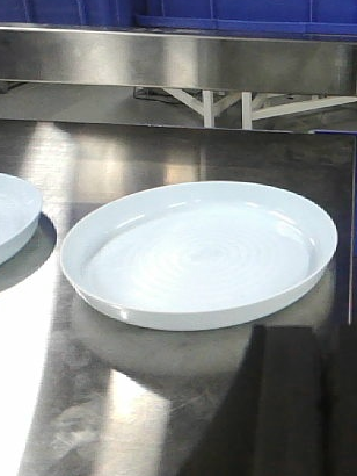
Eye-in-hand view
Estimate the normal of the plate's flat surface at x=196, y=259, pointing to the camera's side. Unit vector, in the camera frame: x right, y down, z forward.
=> [-0.09, -0.86, -0.50]
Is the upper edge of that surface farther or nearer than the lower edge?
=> Farther
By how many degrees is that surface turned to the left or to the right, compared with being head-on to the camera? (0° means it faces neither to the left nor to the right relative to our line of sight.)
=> Left by 8 degrees
